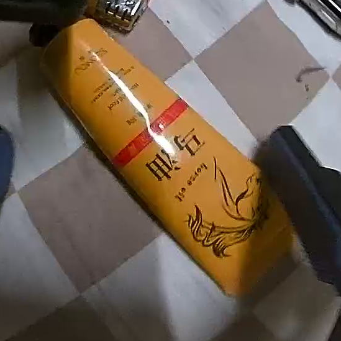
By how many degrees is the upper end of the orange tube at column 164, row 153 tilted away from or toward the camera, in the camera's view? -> Toward the camera by 5°.
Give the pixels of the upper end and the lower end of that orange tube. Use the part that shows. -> column 58, row 34 and column 276, row 265
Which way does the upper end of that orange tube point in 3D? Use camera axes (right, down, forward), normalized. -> [-0.68, -0.73, -0.12]
